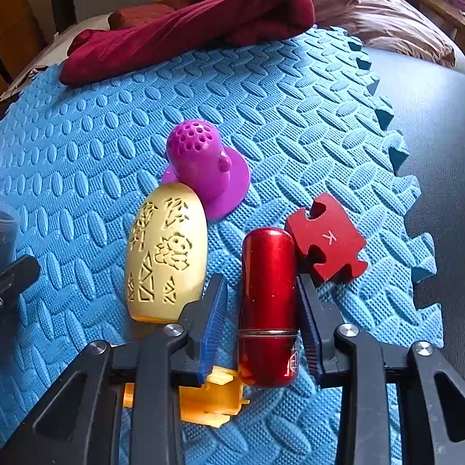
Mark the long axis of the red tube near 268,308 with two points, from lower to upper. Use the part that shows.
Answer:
266,387 and 269,227
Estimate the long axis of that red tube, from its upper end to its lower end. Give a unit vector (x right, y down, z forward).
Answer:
(-0.06, 0.93, -0.35)
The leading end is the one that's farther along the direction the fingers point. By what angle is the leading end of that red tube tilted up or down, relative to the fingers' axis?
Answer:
50 degrees up.
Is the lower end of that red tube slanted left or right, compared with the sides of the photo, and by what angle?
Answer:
1 degree left.
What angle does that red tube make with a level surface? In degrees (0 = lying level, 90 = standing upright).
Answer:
2 degrees.
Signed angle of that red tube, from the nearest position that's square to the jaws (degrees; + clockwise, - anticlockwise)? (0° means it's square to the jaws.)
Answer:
1
